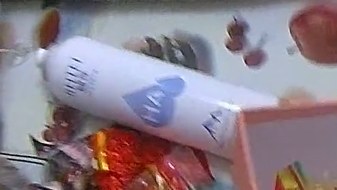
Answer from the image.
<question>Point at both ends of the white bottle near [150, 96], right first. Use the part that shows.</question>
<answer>[267, 135] and [37, 54]</answer>
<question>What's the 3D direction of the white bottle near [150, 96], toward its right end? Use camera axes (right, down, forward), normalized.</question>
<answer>(0.92, 0.29, -0.26)</answer>
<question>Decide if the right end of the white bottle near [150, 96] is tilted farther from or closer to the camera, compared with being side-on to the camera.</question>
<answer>closer</answer>
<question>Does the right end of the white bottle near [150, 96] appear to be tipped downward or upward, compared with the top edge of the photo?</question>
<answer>down</answer>
